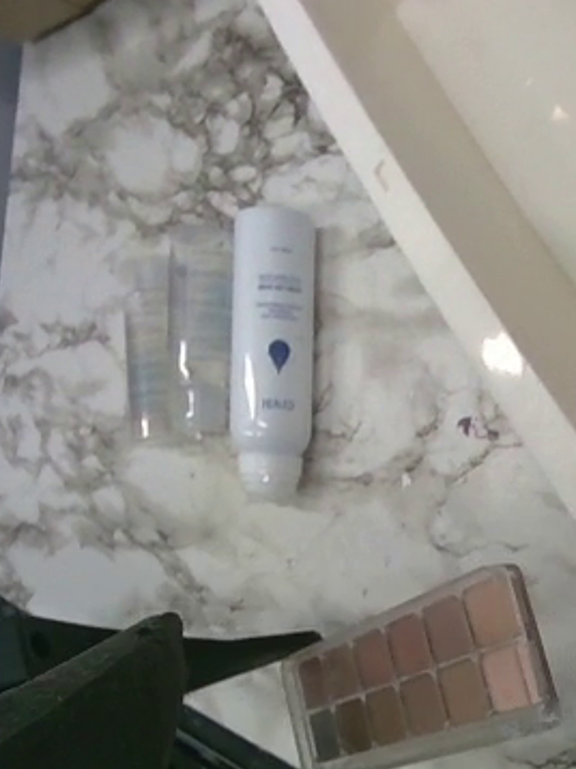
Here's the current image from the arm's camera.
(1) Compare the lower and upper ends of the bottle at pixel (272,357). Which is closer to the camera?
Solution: lower
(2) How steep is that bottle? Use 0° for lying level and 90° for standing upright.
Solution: 2 degrees
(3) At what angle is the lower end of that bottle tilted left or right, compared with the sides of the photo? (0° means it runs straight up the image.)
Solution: left by 1 degree
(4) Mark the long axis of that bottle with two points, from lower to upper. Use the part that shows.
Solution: (271,499) and (274,207)
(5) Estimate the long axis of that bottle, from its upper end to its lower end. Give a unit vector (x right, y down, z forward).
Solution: x=-0.02, y=0.99, z=-0.11
